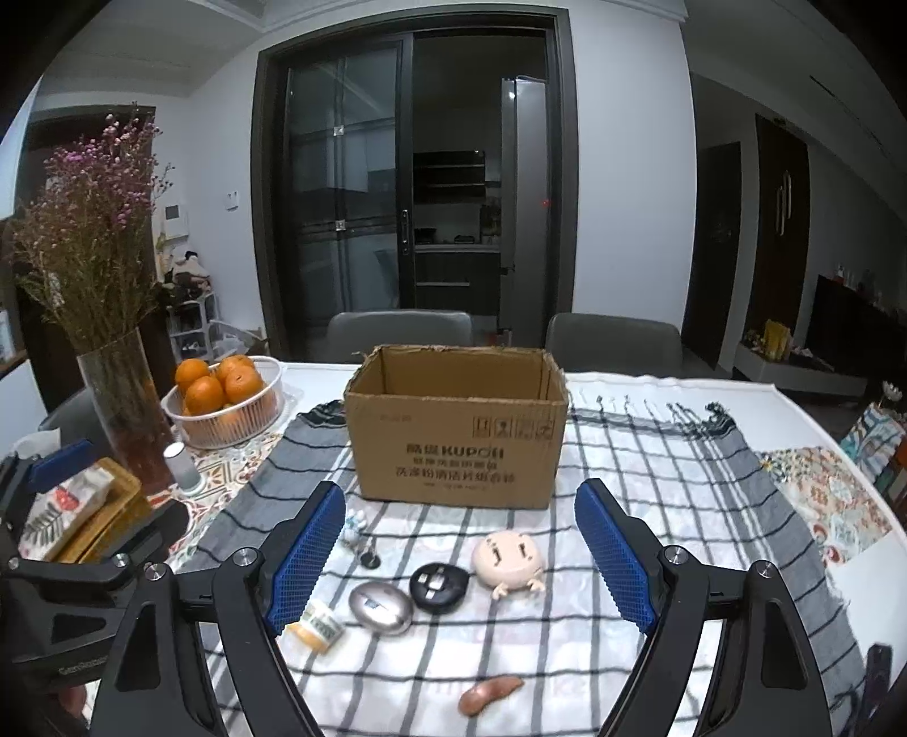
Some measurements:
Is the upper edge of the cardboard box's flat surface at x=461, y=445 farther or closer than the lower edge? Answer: Closer
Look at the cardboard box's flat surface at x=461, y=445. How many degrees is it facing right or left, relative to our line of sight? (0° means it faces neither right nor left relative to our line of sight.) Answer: 6° left
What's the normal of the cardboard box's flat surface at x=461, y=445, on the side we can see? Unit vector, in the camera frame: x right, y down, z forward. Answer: x=-0.10, y=0.42, z=-0.90
